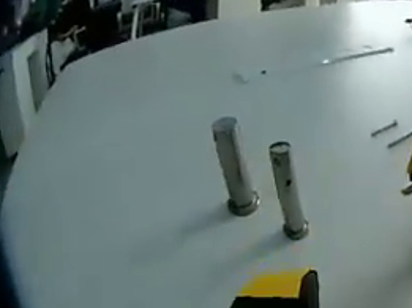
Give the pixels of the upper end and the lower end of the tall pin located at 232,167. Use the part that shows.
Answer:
221,117 and 247,215
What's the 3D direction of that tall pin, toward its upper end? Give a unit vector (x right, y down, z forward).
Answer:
x=-0.26, y=-0.84, z=-0.47
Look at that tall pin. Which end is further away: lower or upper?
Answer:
lower
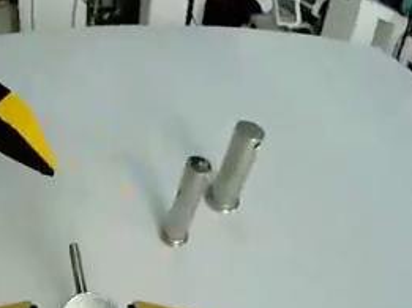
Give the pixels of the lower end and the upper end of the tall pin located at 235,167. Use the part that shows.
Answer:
217,211 and 252,122
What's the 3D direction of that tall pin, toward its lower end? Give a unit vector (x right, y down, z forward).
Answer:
x=-0.25, y=0.76, z=0.60
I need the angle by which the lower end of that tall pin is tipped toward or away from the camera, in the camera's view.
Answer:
away by 38°
